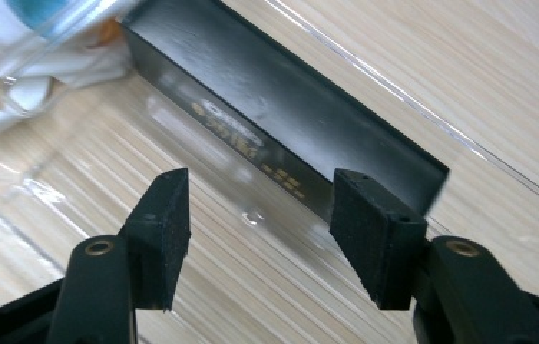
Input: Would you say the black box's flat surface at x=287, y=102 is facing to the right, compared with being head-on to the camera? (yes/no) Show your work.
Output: Normal (right, down, forward): (0.19, -0.23, -0.95)
Result: Yes
